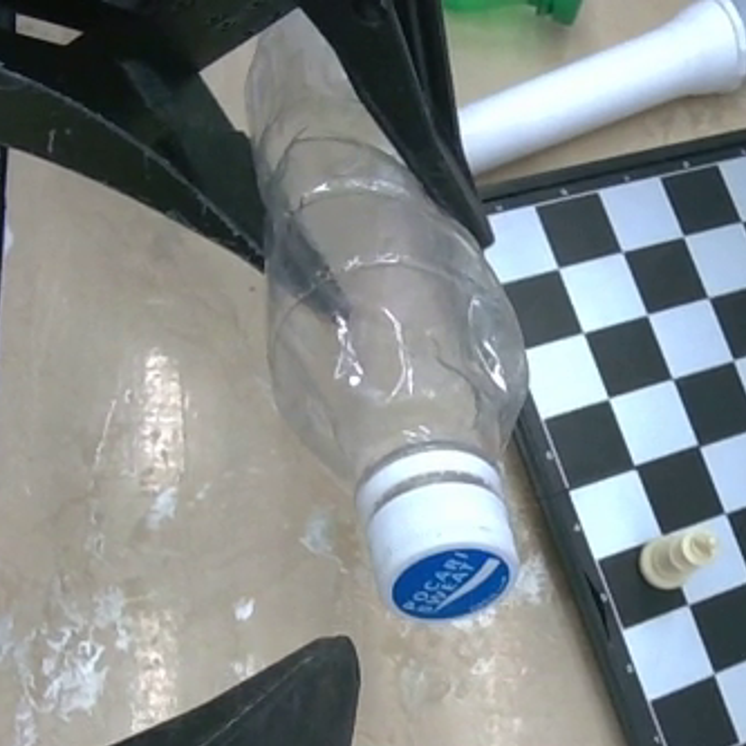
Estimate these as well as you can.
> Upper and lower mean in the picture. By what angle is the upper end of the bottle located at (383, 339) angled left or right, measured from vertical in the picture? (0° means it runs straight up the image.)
17° left
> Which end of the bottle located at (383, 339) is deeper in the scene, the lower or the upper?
The upper end
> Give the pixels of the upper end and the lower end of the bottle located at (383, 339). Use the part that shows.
(284, 14) and (467, 612)
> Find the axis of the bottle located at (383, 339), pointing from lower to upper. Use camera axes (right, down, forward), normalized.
[-0.21, -0.78, 0.59]
